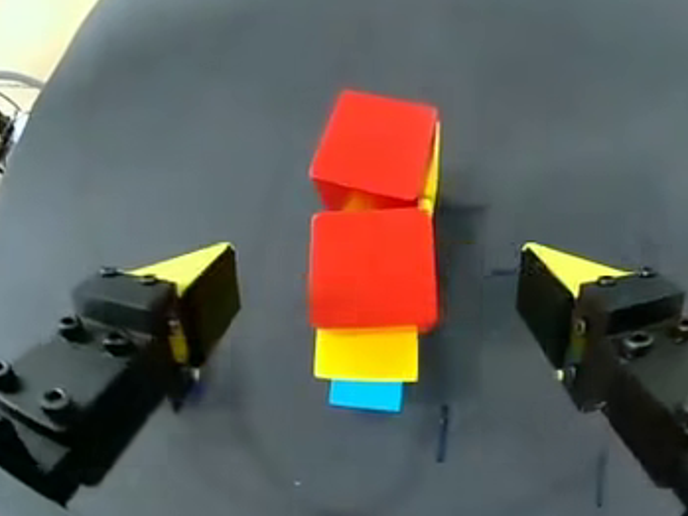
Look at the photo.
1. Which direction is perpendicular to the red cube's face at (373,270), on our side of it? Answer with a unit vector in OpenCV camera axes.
(-0.17, -0.18, -0.97)
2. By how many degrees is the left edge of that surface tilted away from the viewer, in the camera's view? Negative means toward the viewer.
6
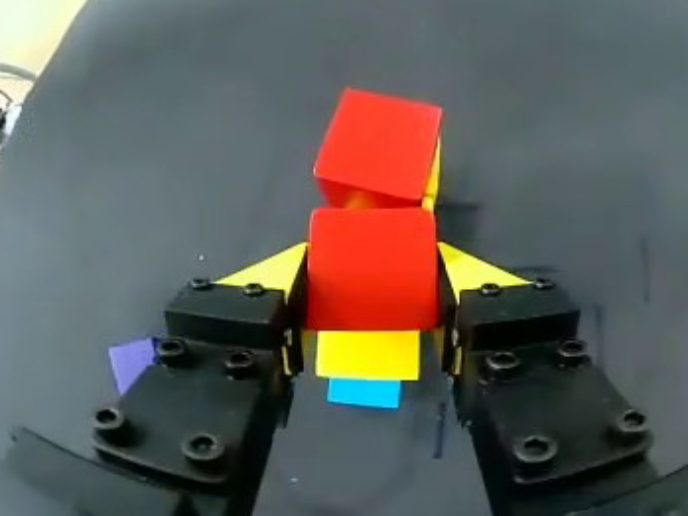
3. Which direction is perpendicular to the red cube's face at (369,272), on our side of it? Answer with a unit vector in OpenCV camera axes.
(-0.09, -0.08, -0.99)
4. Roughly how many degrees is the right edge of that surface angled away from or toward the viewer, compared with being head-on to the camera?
toward the viewer by 2 degrees
